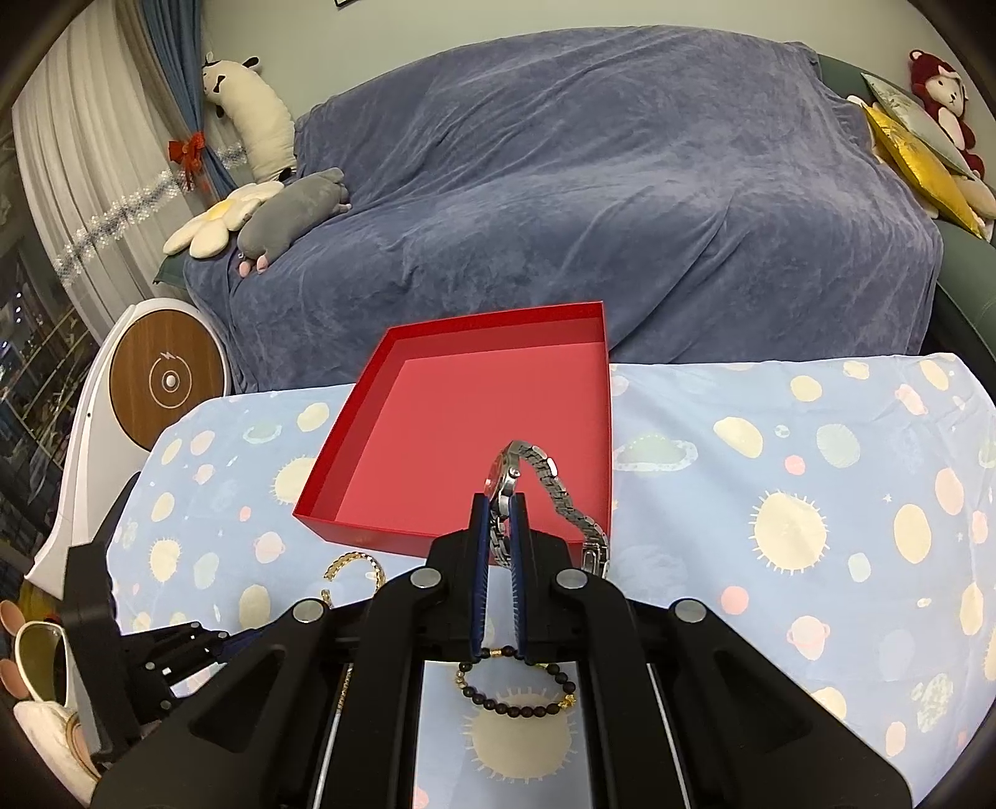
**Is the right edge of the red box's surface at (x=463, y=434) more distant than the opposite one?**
No

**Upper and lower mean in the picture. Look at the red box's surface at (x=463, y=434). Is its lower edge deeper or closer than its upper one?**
Closer

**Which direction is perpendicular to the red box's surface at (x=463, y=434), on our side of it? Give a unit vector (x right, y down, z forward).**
(-0.25, -0.67, -0.70)

